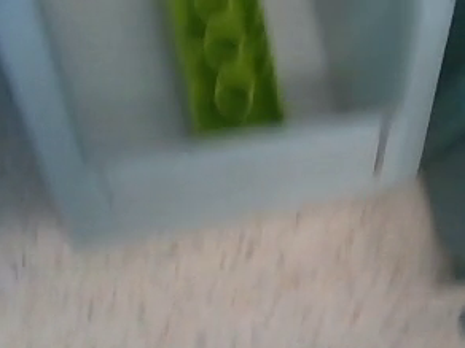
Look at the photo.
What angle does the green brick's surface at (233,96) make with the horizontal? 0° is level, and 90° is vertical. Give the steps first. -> Normal (right, down, forward): x=0.06, y=-0.28, z=-0.96
Up: x=0.14, y=-0.27, z=-0.95
Result: 5°.
